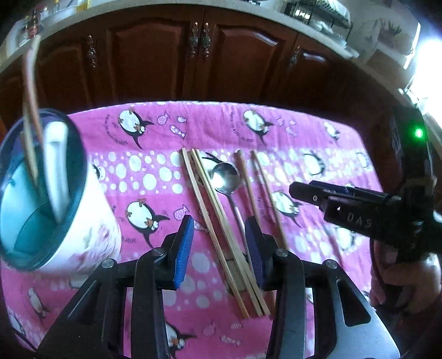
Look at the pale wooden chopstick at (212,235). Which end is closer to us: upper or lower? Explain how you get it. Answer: Ends: upper (182,148); lower (247,318)
Axis, lower to upper (right, down, forward): [-0.36, -0.82, 0.44]
Result: the lower end
